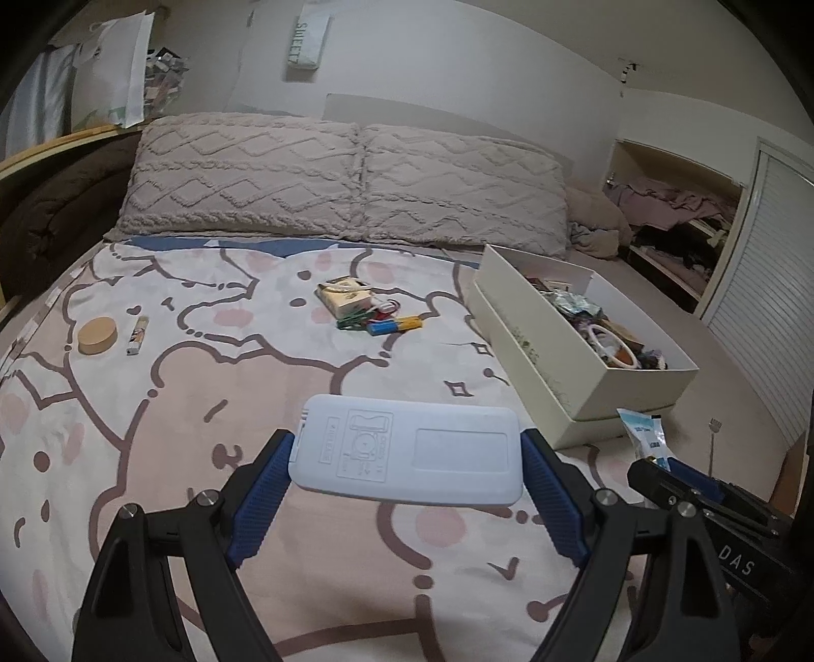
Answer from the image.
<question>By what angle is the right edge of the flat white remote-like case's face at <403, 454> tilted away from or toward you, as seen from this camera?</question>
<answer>0 degrees</answer>
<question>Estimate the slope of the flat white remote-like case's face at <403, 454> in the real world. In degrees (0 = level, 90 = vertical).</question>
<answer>21 degrees</answer>
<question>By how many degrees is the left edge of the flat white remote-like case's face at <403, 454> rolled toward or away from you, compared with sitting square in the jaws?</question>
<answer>away from me by 1 degree</answer>
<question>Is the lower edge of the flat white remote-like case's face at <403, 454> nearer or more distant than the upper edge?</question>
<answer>nearer</answer>
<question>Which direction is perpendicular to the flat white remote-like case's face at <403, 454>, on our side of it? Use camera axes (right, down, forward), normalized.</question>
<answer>[0.00, -0.63, -0.78]</answer>
